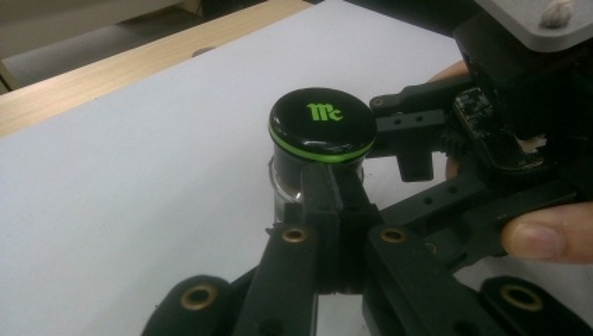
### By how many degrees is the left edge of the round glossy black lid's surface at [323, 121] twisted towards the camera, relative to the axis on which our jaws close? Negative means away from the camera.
6

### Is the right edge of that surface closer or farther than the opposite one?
Farther.

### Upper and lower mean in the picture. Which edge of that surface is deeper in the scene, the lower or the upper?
Upper.

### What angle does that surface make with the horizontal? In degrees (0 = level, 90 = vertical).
3°.

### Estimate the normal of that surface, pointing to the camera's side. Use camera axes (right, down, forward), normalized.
x=0.10, y=-0.63, z=-0.77

